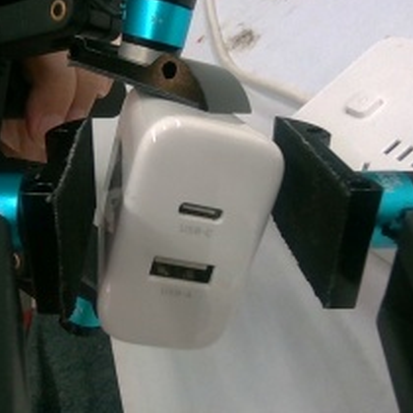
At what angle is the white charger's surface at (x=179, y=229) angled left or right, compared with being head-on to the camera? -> 9 degrees right
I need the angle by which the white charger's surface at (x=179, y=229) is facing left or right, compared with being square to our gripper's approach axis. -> 4 degrees right
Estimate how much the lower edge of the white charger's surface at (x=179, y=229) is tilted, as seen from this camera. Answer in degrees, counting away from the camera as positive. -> 25
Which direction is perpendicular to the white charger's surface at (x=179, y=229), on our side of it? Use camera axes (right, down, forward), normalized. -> (0.20, 0.37, -0.91)
